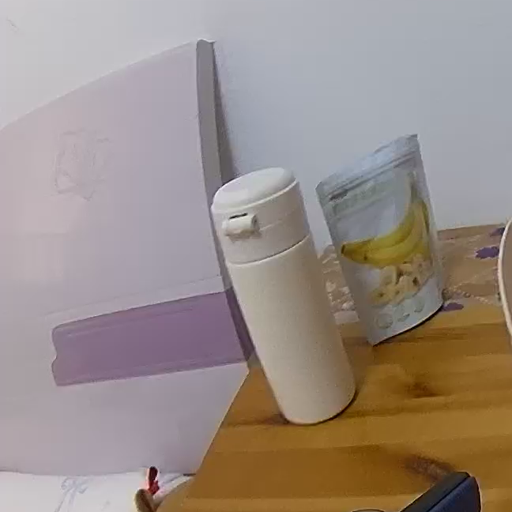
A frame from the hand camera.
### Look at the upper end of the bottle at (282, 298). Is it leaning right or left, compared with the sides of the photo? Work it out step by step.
Ends: upper (244, 174); lower (330, 418)
Result: Left

